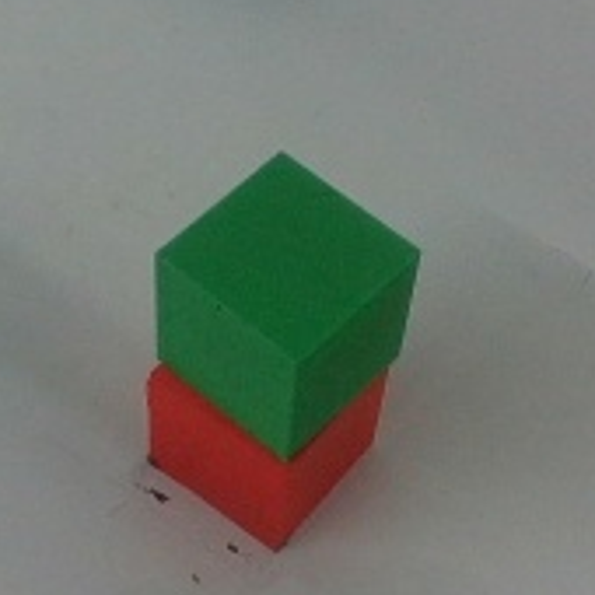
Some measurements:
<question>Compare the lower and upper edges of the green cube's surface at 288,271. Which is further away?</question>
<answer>the upper edge</answer>
